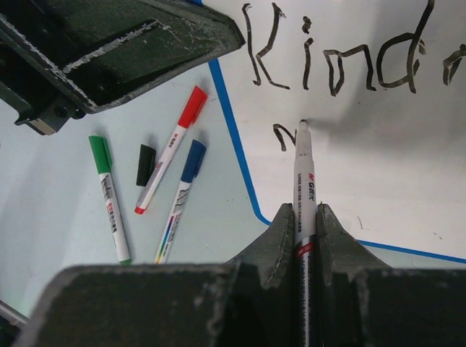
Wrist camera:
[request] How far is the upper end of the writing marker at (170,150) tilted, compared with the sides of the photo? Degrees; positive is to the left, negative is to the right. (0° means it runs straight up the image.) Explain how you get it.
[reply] Ends: upper (203,89); lower (136,213)
Result: -28
